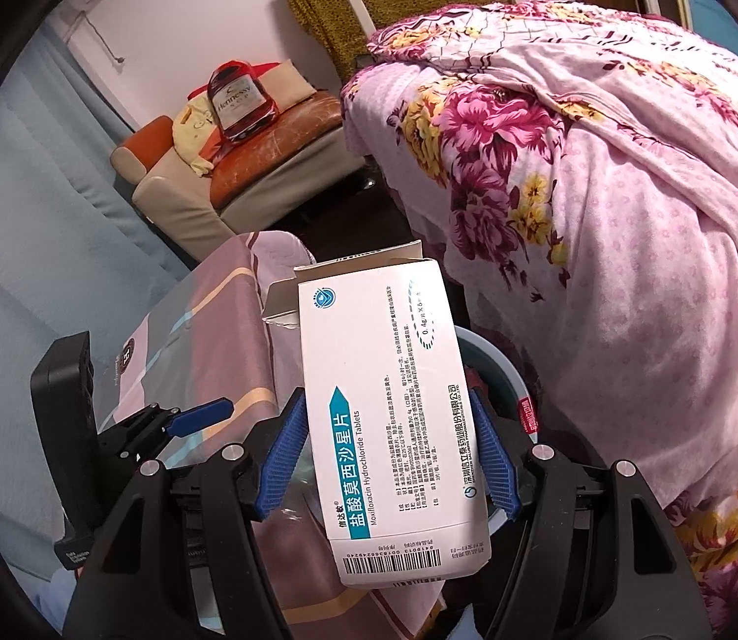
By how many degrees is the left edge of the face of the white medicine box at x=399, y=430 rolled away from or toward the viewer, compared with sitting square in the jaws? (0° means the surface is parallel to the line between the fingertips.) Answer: 3° away
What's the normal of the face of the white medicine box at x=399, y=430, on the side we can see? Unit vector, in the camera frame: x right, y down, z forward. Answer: (-0.11, -0.39, -0.92)
